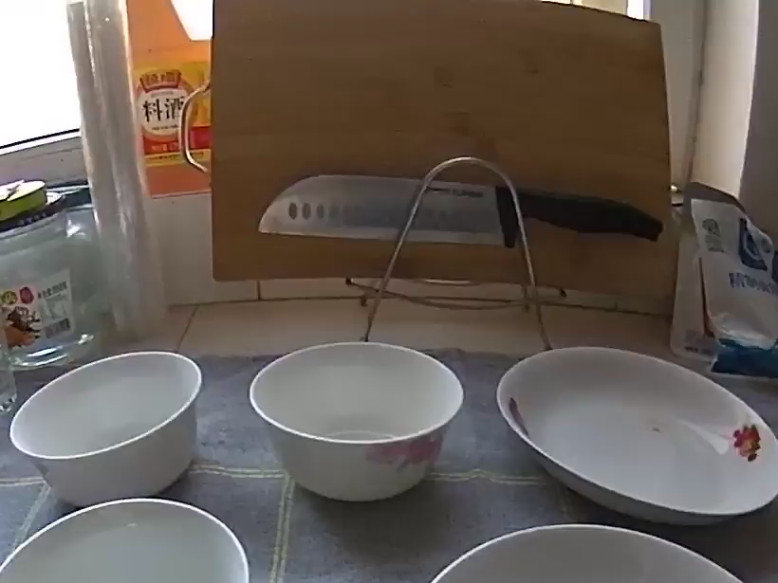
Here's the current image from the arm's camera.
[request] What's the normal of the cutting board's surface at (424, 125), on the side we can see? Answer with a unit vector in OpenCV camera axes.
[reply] x=0.04, y=-0.04, z=-1.00
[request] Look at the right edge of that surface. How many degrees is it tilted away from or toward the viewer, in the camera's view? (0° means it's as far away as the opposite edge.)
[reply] Away by 5 degrees
